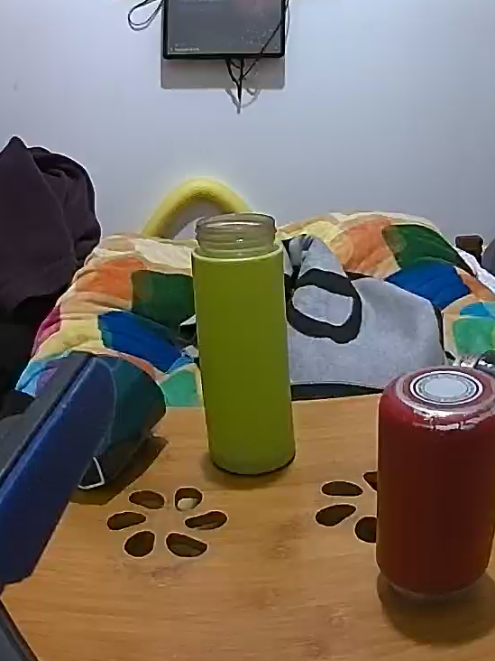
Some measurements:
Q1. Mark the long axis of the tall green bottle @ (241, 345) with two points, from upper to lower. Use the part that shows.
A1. (235, 212) and (251, 476)

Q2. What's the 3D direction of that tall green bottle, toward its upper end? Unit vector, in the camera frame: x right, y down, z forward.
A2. [-0.04, -0.94, -0.34]

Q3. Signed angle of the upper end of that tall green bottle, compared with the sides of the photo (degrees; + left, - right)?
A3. 3

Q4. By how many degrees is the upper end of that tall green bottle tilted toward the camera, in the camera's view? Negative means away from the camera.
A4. 23

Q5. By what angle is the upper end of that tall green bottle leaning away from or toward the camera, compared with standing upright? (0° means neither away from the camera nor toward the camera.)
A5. 3° away from the camera

